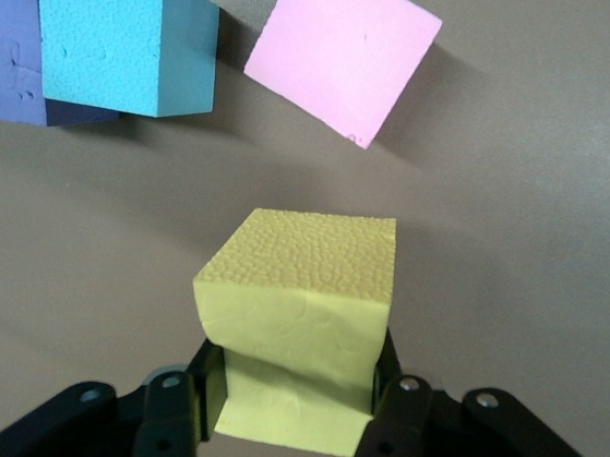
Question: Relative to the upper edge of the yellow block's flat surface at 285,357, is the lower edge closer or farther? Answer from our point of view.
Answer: Farther

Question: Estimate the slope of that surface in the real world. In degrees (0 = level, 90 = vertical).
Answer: 6 deg

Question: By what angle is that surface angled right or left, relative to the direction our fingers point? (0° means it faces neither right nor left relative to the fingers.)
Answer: 10 deg left

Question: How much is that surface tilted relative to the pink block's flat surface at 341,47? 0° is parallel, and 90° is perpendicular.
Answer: 7 deg

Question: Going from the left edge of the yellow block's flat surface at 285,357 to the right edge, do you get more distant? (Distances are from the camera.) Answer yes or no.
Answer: No

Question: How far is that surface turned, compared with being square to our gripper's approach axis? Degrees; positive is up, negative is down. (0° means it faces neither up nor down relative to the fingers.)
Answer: -15

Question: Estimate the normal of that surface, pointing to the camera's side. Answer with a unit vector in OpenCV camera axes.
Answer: x=-0.21, y=0.40, z=-0.89

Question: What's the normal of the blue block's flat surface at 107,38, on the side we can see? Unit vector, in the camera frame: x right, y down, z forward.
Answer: x=-0.20, y=0.30, z=-0.93

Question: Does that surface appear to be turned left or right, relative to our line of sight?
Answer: Left

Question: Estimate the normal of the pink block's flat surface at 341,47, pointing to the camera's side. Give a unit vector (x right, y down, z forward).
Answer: x=-0.18, y=0.30, z=-0.94

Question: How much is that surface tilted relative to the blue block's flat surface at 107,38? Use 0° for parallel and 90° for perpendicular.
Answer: 1 deg

